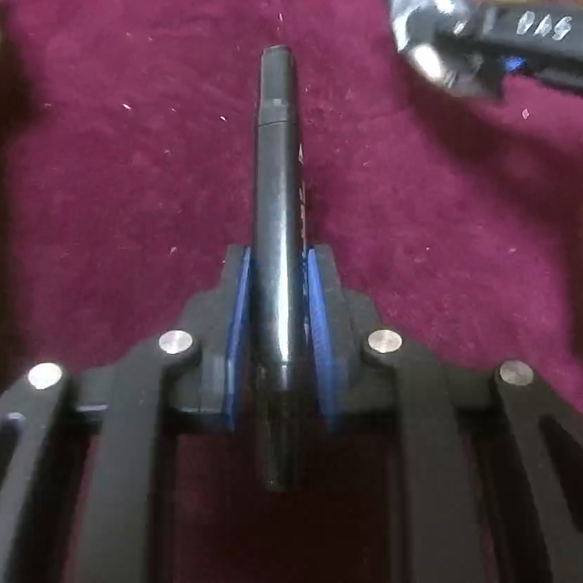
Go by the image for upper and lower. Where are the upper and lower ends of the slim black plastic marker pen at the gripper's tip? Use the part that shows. (275,45) and (285,490)
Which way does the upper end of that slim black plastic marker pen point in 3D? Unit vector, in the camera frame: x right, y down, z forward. x=-0.03, y=-0.95, z=0.29
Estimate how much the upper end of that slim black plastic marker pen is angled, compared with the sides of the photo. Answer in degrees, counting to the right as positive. -1
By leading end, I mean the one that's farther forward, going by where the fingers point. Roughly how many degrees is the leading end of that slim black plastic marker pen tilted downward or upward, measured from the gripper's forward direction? 38 deg up
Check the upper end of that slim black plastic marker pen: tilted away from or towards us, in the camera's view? away
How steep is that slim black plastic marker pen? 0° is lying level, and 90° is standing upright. 4 deg
